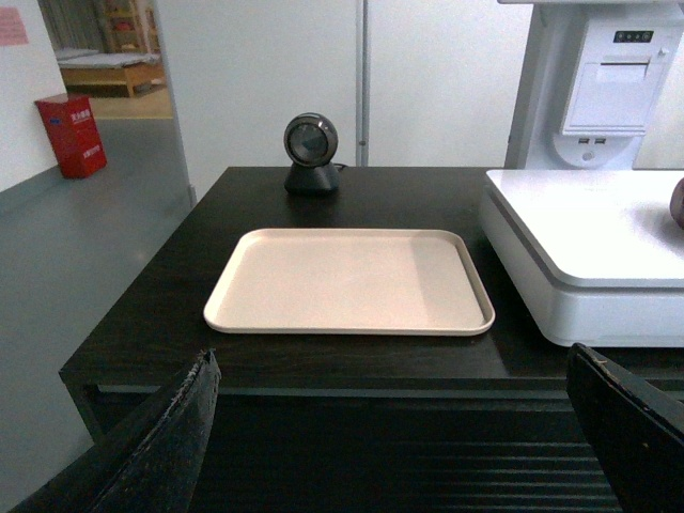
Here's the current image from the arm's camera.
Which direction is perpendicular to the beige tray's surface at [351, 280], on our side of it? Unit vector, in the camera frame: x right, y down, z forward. [-0.03, -0.87, -0.50]
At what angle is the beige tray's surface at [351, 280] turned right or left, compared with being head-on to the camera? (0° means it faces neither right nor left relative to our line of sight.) 2 degrees left
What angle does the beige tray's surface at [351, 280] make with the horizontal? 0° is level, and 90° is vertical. 0 degrees
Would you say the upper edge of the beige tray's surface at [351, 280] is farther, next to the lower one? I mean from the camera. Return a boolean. True
